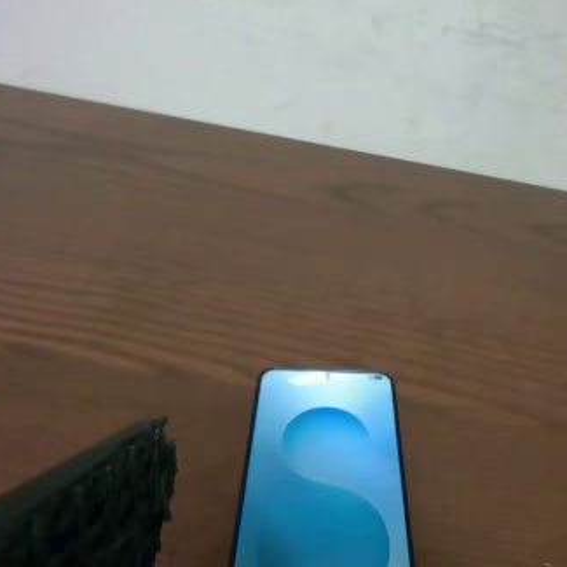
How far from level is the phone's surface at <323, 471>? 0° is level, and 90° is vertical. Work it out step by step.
Normal (right, down, forward): [0.06, -0.80, -0.60]
Up: [0.06, -0.80, -0.60]
Result: 0 deg

